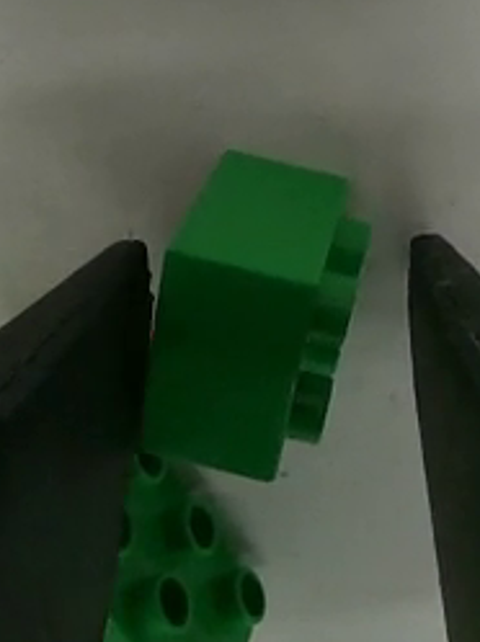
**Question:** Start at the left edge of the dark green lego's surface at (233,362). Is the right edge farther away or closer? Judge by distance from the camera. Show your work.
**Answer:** Normal (right, down, forward): (-0.22, 0.45, -0.86)
Result: Closer

